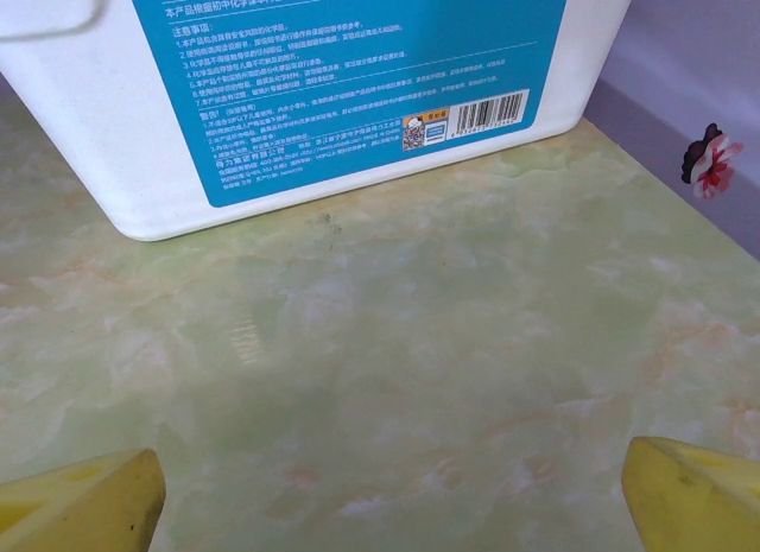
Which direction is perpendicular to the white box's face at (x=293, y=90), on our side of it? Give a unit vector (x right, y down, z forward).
[0.38, 0.72, -0.58]

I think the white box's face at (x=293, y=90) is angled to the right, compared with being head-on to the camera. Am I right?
Yes.

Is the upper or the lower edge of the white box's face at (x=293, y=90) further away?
Lower.

